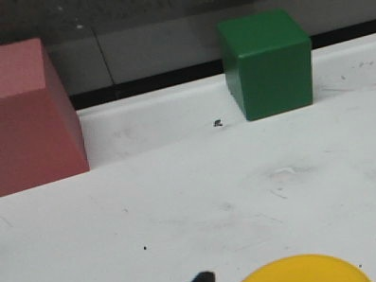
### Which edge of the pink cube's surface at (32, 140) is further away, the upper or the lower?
Lower

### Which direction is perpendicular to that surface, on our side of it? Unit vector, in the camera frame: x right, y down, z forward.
(0.23, 0.58, -0.78)

